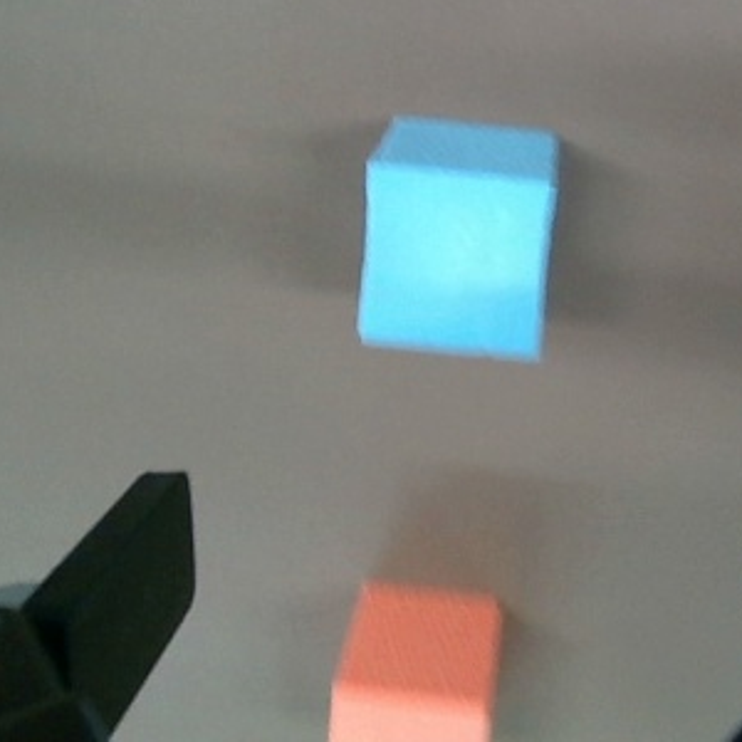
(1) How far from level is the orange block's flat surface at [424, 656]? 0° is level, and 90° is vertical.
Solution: 90 degrees
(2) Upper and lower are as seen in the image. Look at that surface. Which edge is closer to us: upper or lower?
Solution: lower
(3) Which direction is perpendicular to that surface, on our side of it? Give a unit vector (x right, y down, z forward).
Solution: [0.09, -0.86, -0.51]
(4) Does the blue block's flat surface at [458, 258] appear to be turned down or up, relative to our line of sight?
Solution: down
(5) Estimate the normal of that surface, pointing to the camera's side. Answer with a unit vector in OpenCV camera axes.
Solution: [-0.19, 0.48, -0.86]
